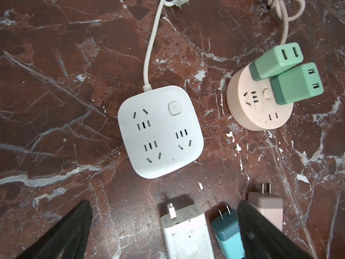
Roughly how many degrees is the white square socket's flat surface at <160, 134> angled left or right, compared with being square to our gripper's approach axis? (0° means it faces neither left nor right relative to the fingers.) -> Right by 14 degrees.
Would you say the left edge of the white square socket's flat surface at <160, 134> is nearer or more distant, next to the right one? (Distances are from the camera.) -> Nearer.
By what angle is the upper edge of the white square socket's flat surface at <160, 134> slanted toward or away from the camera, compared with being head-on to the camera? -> Away by 3 degrees.
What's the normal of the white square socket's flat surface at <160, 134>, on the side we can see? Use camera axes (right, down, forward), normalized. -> [0.25, -0.09, -0.96]
